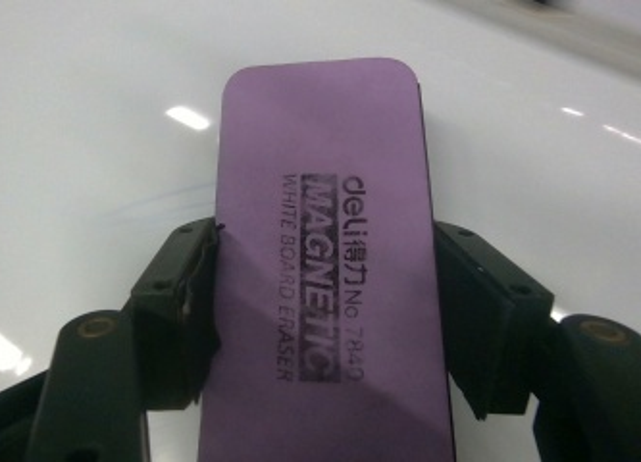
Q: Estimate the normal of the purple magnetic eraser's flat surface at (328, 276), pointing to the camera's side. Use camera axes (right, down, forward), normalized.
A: [-0.02, -0.23, -0.97]
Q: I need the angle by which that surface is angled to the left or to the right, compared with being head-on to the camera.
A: 0 degrees
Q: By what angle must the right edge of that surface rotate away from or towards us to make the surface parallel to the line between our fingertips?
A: Turn it 7 degrees away from us
